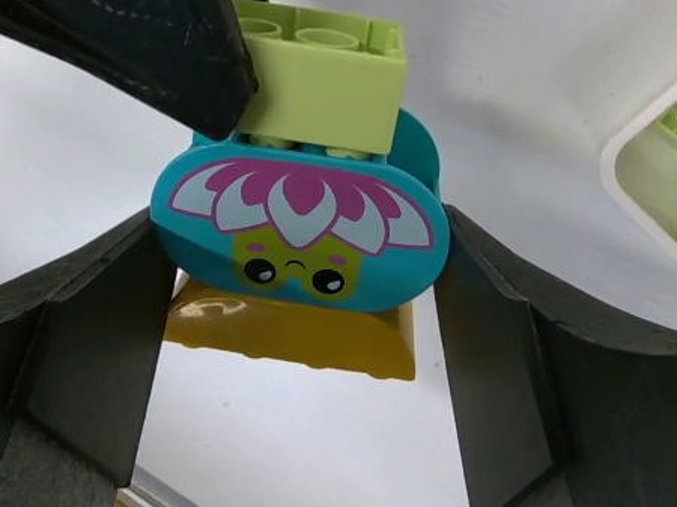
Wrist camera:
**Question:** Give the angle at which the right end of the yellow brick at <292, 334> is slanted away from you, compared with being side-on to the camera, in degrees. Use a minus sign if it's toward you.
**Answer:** -3

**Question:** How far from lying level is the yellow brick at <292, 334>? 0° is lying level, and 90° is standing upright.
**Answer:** 14 degrees

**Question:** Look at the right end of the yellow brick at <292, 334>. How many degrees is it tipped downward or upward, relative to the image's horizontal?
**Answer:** Down by 9 degrees

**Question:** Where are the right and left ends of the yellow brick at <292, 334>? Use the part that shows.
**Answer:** <416, 354> and <168, 313>

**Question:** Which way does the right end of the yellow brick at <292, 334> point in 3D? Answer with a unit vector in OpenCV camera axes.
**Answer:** [0.99, 0.15, 0.00]

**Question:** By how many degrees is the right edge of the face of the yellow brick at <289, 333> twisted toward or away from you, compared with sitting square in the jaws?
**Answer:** Toward by 4 degrees

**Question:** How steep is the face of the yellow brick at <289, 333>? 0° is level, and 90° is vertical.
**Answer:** 18 degrees

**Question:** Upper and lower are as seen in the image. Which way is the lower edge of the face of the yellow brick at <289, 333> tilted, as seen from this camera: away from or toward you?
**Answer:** Away

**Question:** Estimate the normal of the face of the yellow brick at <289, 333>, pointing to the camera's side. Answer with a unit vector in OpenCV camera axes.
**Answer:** [-0.06, 0.43, -0.90]

